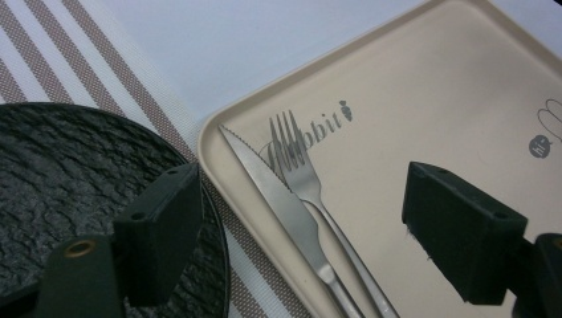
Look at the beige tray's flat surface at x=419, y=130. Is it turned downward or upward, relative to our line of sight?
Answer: Upward
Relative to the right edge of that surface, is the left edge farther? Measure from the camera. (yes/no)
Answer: No
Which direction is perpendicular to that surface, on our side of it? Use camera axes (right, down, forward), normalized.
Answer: [0.20, -0.40, -0.89]
